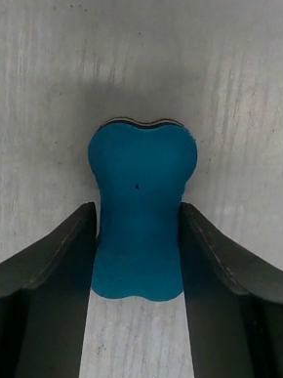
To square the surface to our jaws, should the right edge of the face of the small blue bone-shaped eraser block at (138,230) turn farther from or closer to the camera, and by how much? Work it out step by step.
Normal (right, down, forward): [0.04, 0.31, -0.95]
Line between the fingertips: [1.00, 0.00, 0.00]
Result: Turn it 2° closer to the camera
